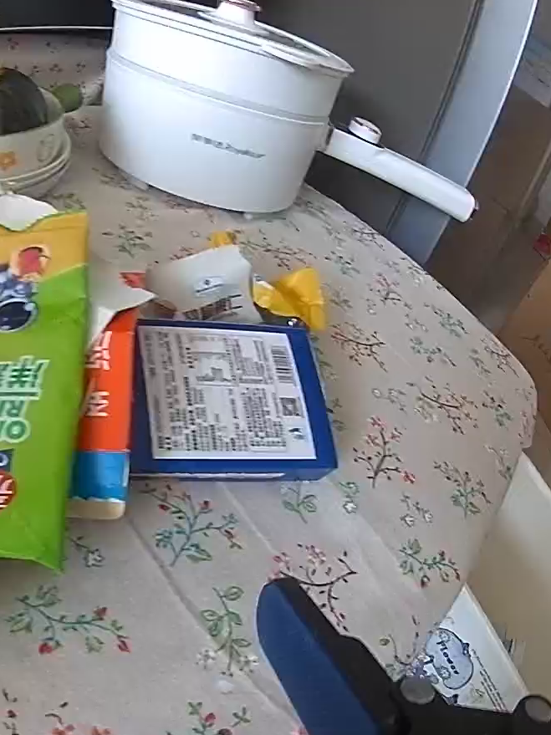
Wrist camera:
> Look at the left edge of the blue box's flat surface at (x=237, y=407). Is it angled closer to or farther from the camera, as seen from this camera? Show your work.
Normal (right, down, forward): (0.43, -0.52, -0.74)
Result: closer to the camera
